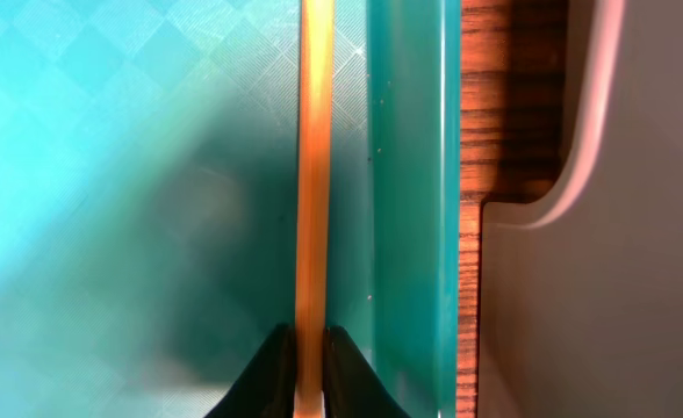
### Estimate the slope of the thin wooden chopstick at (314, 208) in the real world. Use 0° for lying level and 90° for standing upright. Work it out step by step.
Ends: lower (309, 417); upper (318, 0)
Axis, upper to lower (right, down, forward): x=-0.03, y=0.99, z=0.11
Up: x=0.13, y=0.13, z=-0.98
Result: 1°

